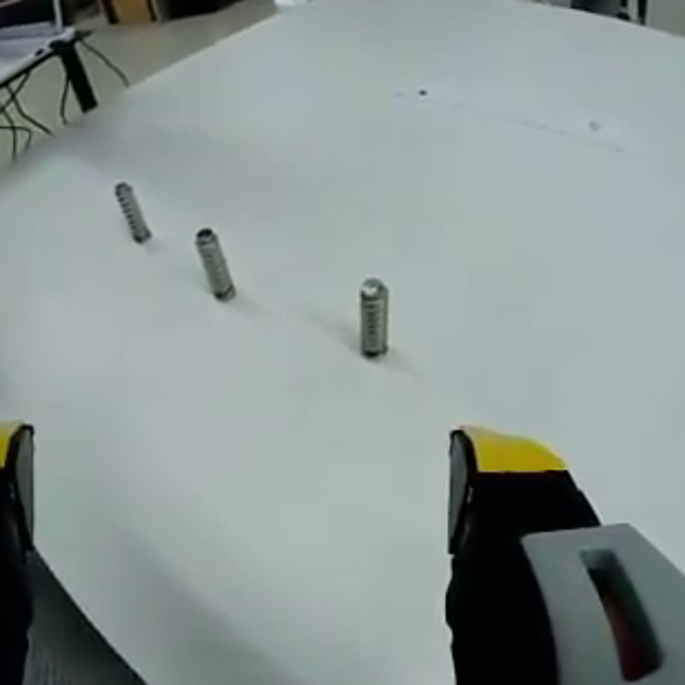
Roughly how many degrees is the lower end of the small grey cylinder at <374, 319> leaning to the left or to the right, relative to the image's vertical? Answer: to the right by 1°
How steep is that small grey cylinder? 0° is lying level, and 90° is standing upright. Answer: 89°
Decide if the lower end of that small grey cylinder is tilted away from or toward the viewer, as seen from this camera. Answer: away from the viewer
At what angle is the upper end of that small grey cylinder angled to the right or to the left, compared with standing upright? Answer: 0°
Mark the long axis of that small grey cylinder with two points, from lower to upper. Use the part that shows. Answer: <374, 357> and <373, 280>
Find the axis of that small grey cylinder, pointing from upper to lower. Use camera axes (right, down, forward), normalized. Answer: (0.06, 0.61, 0.79)
